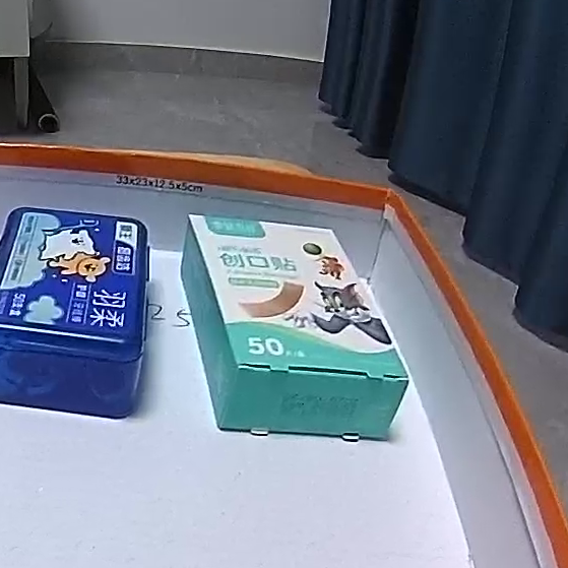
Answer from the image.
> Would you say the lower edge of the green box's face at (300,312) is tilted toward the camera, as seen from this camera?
Yep
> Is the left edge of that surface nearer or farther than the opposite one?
Nearer
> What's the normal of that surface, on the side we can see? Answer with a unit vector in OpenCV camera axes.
(0.24, -0.81, -0.53)
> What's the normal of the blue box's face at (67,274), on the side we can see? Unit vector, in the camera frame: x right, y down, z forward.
(0.23, -0.83, -0.51)
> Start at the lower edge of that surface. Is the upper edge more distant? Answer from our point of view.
Yep
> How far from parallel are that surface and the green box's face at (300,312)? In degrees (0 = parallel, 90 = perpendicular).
2°
